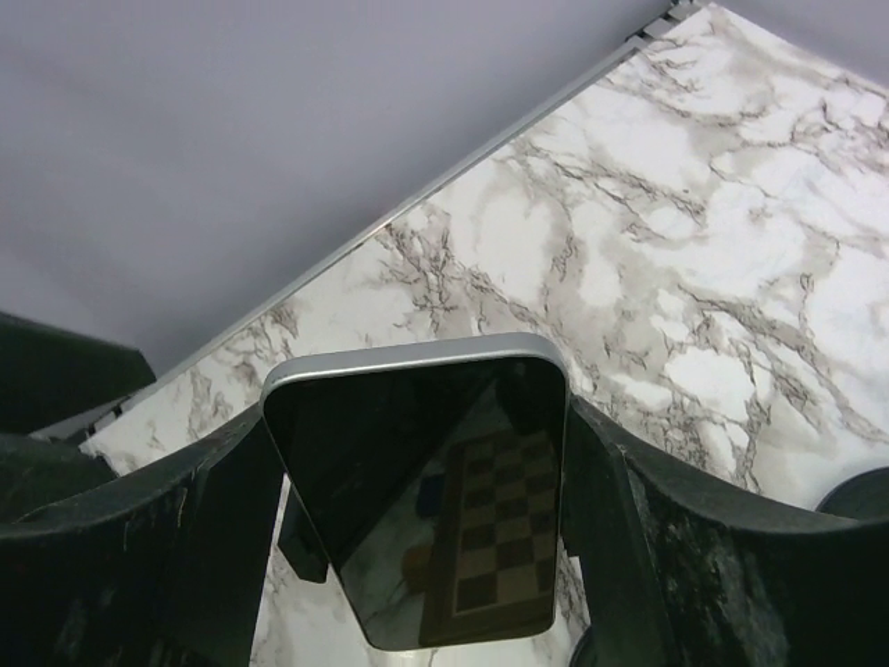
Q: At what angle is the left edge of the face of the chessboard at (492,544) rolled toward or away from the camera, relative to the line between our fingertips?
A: 0°
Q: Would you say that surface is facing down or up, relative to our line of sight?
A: Down
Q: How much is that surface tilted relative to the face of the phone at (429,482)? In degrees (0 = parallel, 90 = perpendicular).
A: 1°
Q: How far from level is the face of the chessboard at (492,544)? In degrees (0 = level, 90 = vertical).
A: 63°
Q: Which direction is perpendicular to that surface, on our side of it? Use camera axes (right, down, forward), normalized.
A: (0.01, 0.59, -0.81)
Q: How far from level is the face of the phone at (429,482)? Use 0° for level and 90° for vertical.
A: 63°
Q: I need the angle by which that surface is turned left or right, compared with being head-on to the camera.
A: 0°
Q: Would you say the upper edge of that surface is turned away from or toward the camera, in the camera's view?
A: Toward the camera
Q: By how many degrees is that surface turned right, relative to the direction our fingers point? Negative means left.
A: 1
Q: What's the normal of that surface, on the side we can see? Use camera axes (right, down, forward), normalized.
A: (0.02, 0.60, -0.80)
